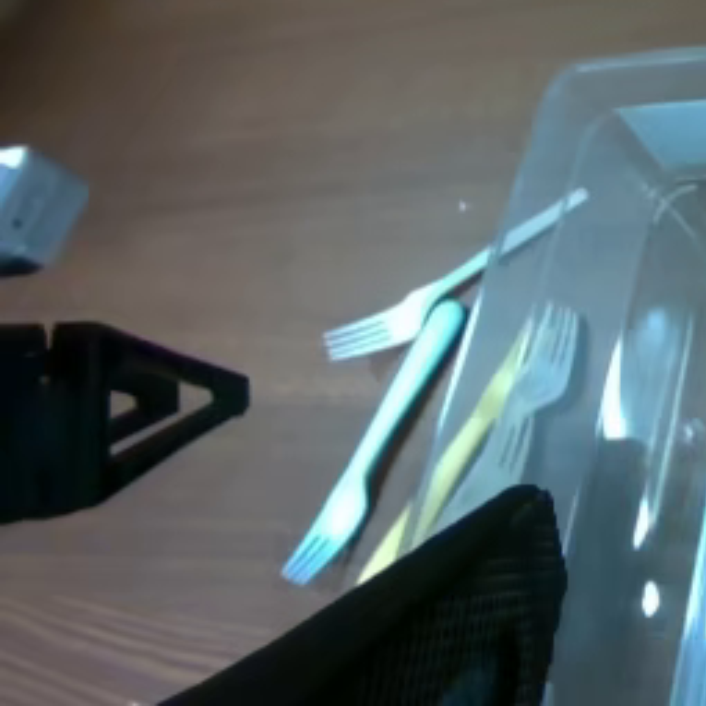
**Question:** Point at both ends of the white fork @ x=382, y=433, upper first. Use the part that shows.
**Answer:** x=452, y=300 and x=301, y=583

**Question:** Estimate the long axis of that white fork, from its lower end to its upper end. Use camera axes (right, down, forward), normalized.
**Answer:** x=0.43, y=-0.90, z=0.03

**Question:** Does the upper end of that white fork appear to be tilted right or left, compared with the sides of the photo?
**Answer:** Right.

